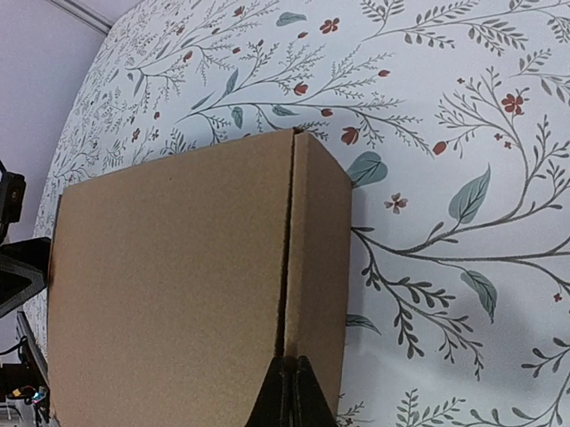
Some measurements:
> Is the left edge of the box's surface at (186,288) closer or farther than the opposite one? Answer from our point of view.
farther
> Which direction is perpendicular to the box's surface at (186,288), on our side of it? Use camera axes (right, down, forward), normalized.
(-0.46, -0.24, -0.85)
